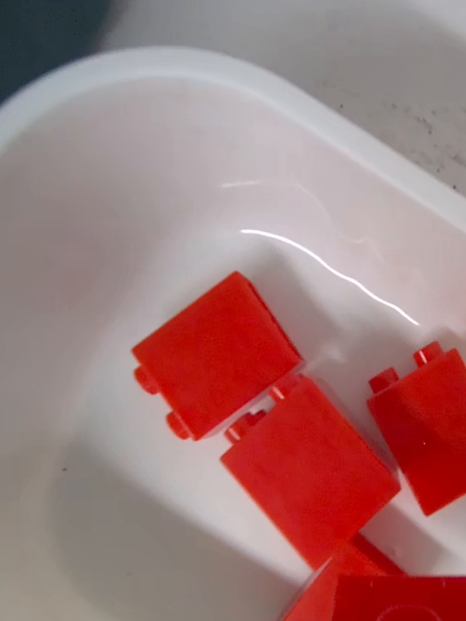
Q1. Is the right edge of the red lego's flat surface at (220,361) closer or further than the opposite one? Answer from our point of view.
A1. closer

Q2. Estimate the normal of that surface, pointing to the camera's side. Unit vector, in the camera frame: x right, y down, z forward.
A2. x=-0.31, y=-0.11, z=-0.94

